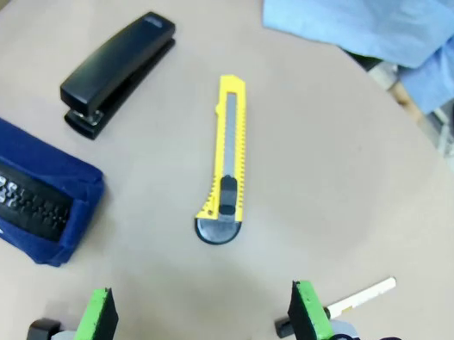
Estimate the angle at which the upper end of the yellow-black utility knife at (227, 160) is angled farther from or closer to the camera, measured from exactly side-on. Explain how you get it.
Ends: upper (234, 75); lower (219, 245)
Axis, lower to upper (right, down, forward): (0.09, -0.95, 0.29)
Result: 20° farther from the camera.
